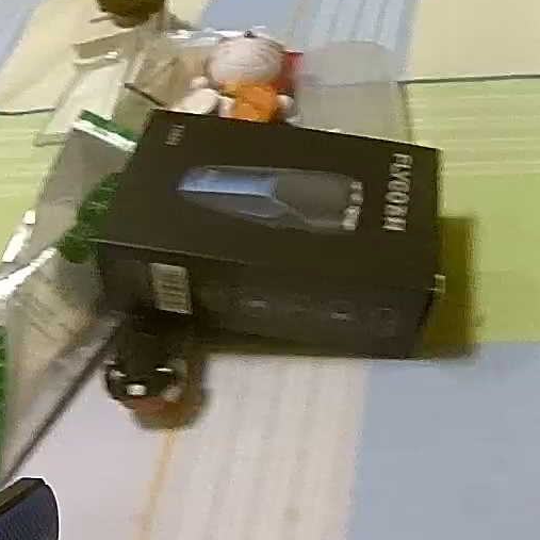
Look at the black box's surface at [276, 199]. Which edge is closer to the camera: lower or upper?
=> lower
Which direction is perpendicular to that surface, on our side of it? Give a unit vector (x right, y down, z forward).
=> (-0.01, -0.61, -0.79)
